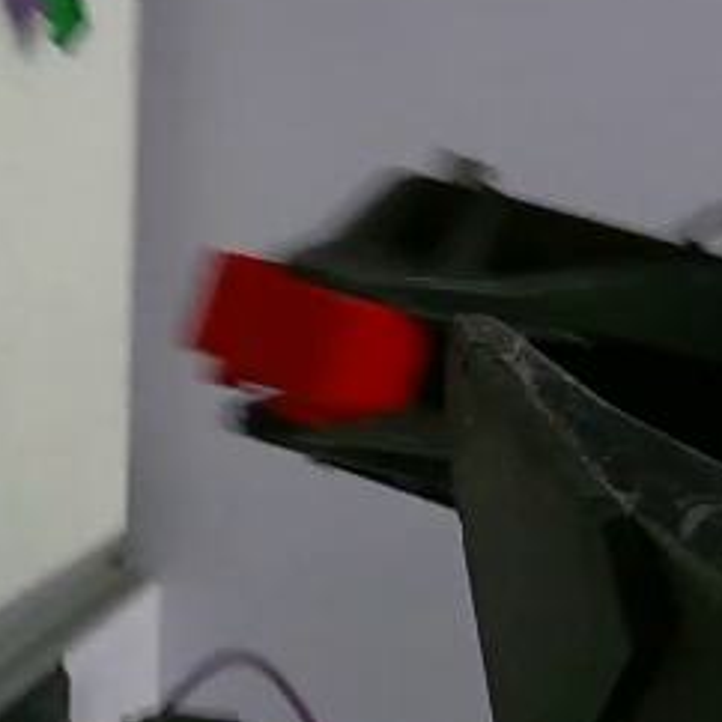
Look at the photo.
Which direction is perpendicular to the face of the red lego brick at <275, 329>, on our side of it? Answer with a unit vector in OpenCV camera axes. (-0.38, 0.08, -0.92)
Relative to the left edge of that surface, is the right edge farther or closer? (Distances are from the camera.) closer
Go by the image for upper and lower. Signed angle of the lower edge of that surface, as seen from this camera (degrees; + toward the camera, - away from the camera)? -3
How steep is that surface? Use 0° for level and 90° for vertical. 76 degrees
